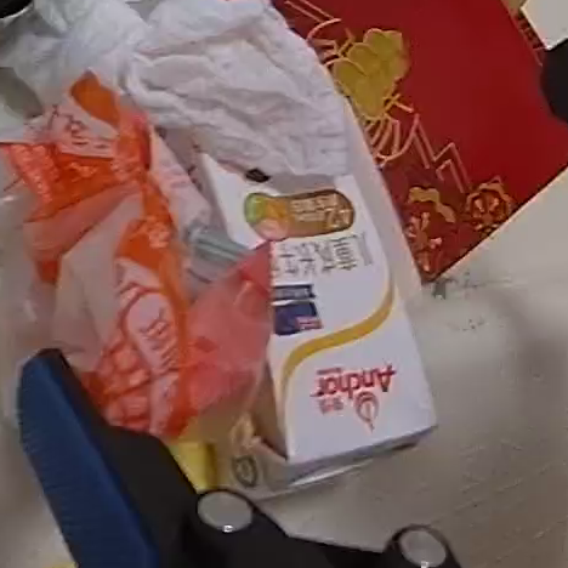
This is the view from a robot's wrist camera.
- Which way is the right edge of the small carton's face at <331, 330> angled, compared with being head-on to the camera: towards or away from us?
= Away from us
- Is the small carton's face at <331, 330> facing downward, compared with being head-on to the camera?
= Nope
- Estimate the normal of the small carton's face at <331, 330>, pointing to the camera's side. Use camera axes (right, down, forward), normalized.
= [0.45, -0.46, -0.76]
